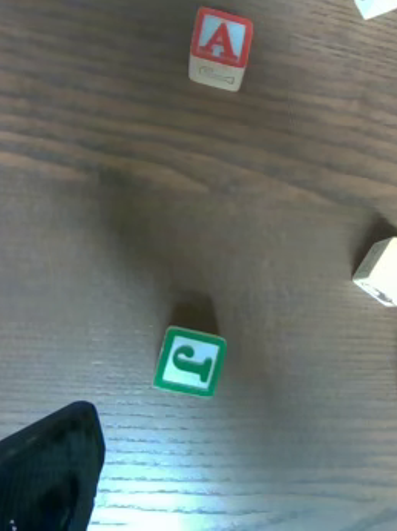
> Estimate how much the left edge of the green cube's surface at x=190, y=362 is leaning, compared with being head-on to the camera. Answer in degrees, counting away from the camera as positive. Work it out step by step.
Normal (right, down, forward): [0.06, -0.11, -0.99]
Result: -3
